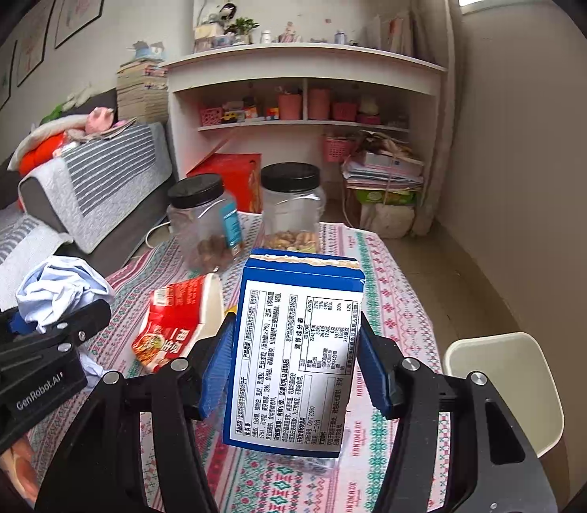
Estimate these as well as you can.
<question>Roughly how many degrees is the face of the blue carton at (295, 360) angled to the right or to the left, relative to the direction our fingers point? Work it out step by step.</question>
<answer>Normal (right, down, forward): [-0.04, -0.37, -0.93]
Fingers: [0.01, -0.25, 0.97]
Result: 2° left.</answer>
